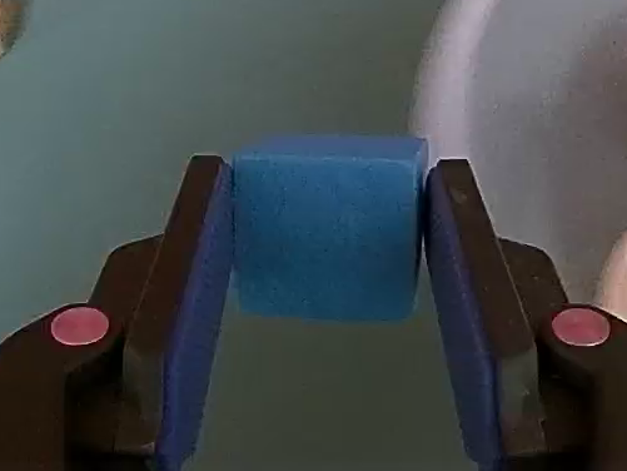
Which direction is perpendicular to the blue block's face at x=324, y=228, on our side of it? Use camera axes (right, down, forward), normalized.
[-0.17, 0.45, -0.87]

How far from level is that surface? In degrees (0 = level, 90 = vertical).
57 deg

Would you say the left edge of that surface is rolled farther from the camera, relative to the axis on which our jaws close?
Yes

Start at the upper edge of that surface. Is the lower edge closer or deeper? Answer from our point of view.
Deeper

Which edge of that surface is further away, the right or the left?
Left

